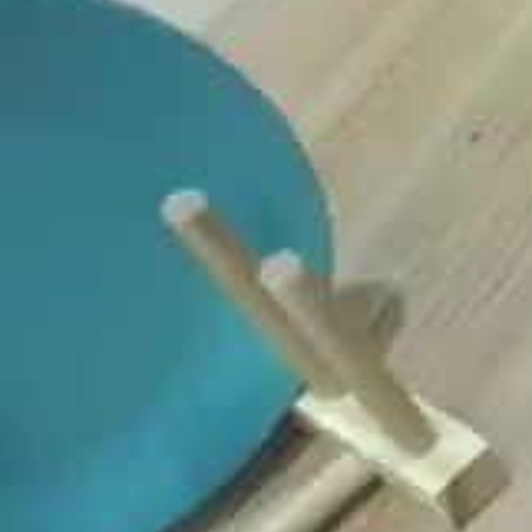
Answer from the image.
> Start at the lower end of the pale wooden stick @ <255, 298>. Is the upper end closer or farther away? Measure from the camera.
Closer.
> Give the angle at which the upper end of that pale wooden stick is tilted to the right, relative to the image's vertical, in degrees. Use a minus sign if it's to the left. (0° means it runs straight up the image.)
-39
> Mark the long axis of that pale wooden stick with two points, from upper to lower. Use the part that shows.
<171, 196> and <333, 394>
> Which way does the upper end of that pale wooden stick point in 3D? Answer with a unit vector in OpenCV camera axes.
x=-0.44, y=-0.68, z=-0.59
